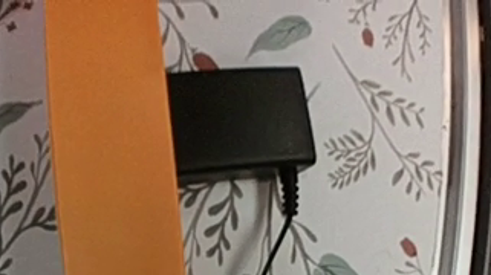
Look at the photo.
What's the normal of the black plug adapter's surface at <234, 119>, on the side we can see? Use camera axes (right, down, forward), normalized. [0.26, -0.25, -0.93]
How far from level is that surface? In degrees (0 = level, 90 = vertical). 1 degree.
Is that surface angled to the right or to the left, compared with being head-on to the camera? To the right.
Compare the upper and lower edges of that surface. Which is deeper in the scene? The upper edge.
